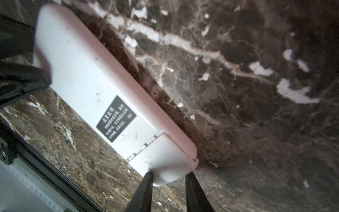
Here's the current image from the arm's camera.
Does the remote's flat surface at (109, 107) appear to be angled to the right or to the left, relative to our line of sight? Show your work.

Normal (right, down, forward): (-0.26, 0.34, -0.90)
Result: to the left

